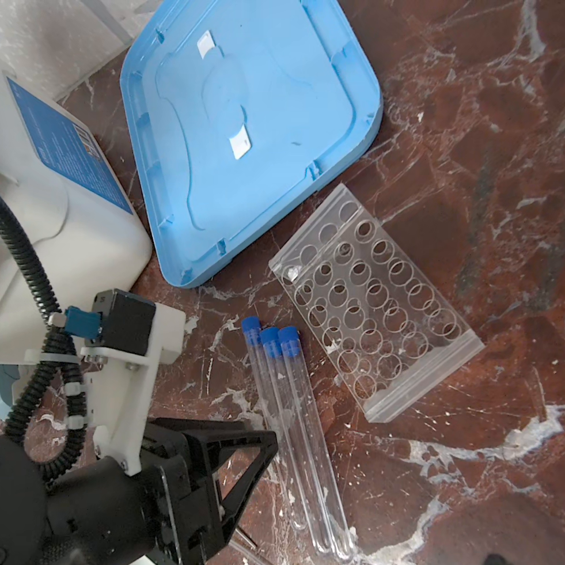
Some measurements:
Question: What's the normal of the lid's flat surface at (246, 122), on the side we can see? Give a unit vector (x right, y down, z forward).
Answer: x=-0.54, y=-0.26, z=-0.80

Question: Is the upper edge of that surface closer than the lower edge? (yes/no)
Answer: no

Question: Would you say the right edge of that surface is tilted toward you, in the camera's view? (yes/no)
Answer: yes

